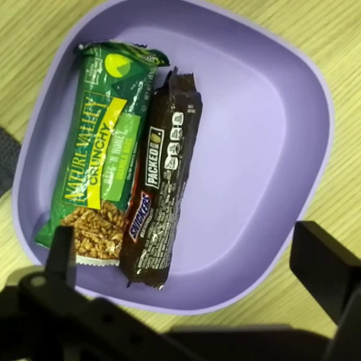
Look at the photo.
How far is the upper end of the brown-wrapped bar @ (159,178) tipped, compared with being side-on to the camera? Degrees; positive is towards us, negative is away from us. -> 12
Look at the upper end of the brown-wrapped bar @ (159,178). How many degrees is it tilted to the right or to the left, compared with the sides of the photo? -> To the right by 11 degrees.
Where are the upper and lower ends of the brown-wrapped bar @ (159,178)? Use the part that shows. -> (182,69) and (138,283)
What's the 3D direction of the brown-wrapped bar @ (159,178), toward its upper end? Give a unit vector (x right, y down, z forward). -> [0.20, -0.96, -0.19]
